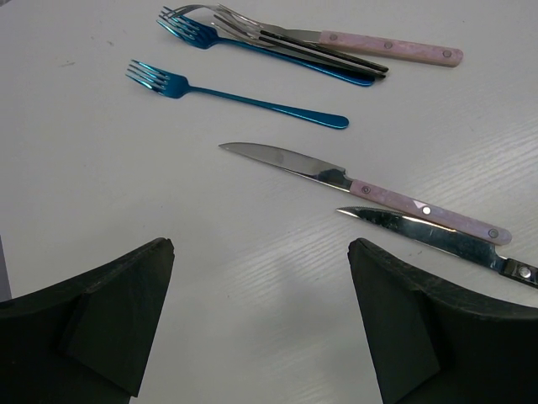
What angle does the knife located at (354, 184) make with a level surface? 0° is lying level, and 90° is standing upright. 2 degrees
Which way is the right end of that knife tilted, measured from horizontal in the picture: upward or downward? Downward
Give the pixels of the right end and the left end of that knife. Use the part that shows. (509, 241) and (222, 137)
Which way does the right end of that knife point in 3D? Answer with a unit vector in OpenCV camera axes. [0.88, 0.36, -0.32]
